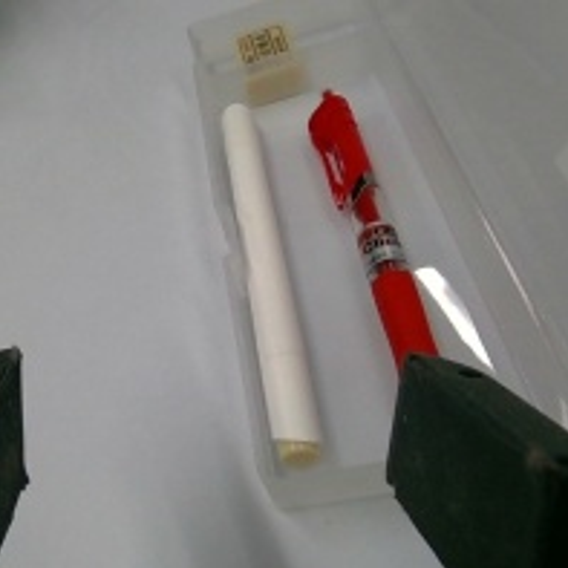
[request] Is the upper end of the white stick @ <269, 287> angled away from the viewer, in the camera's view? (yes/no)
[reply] Yes.
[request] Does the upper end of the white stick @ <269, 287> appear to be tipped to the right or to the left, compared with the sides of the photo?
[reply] To the left.
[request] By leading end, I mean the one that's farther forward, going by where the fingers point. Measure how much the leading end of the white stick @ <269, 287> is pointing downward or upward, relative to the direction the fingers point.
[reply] 37° upward.
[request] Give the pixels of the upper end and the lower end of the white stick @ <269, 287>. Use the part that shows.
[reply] <235, 104> and <301, 466>
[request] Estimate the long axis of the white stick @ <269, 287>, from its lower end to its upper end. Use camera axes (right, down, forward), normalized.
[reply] [-0.16, -0.76, 0.63]
